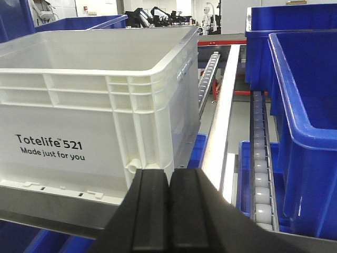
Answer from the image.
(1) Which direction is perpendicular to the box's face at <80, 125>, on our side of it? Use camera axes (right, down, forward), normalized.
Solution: (-0.25, 0.53, -0.81)
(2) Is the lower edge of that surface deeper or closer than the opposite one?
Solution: deeper
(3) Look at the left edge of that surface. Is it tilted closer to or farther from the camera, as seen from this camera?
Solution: farther
